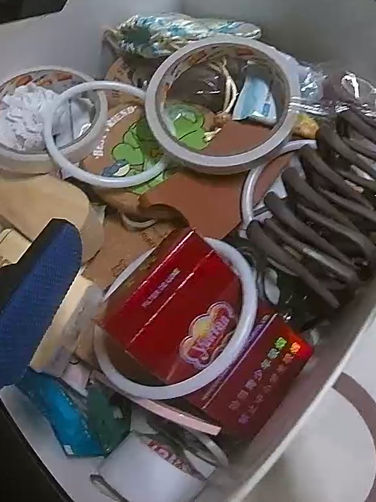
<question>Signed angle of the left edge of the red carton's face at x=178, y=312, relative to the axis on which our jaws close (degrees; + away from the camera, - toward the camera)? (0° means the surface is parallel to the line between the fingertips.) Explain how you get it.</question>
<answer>Normal (right, down, forward): (0.42, -0.02, -0.91)
Line between the fingertips: (0.99, 0.03, -0.15)
Result: -33</answer>
